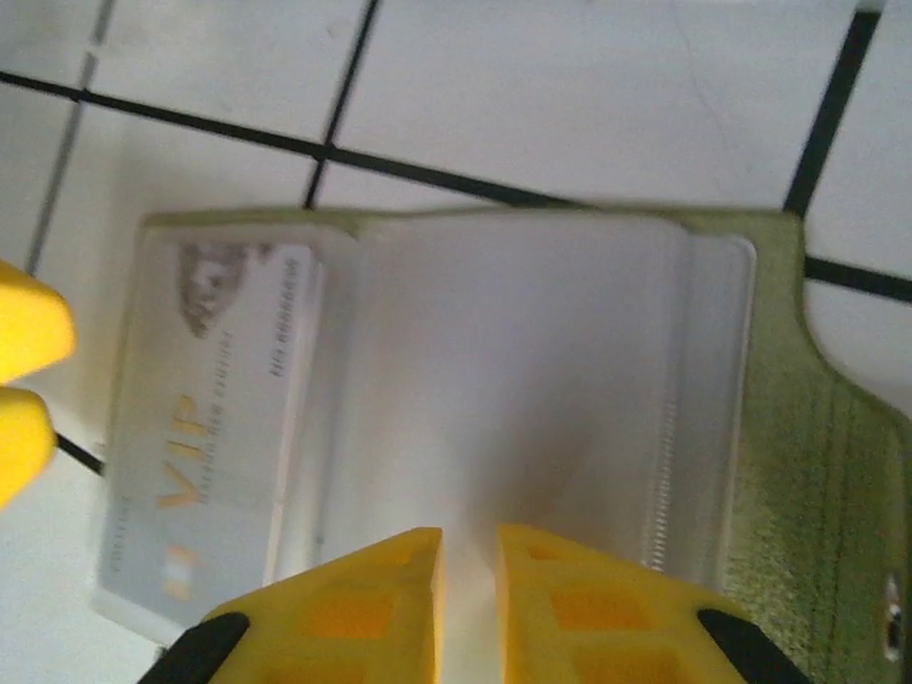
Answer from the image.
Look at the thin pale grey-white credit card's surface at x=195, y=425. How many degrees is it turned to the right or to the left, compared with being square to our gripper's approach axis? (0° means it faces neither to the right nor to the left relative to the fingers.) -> 27 degrees to the left
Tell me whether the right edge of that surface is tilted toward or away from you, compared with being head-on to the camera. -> Toward me
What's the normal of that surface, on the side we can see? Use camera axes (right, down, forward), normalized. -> x=-0.42, y=-0.09, z=-0.90
